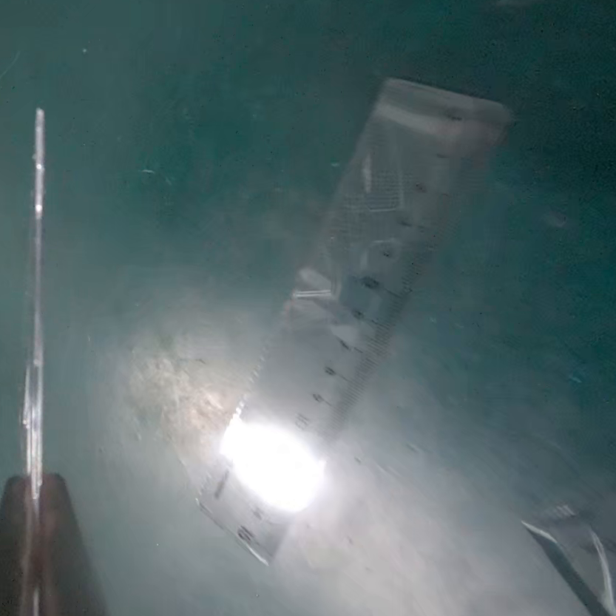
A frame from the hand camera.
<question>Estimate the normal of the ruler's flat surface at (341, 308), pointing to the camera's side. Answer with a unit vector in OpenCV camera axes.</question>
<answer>x=-0.27, y=0.16, z=-0.95</answer>
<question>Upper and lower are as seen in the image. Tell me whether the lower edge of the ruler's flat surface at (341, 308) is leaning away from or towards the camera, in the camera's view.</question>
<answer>away</answer>
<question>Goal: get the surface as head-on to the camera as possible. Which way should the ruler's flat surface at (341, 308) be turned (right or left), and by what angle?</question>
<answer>turn it right by 13 degrees</answer>
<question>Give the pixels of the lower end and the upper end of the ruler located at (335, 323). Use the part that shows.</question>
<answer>(232, 536) and (446, 90)</answer>
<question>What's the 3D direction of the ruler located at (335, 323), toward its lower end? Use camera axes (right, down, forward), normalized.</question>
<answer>x=-0.40, y=0.88, z=0.27</answer>
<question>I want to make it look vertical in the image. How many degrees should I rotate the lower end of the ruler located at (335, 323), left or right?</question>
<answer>turn it right by 26 degrees</answer>
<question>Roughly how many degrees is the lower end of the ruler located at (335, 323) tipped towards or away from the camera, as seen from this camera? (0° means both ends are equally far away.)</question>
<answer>away by 18 degrees</answer>
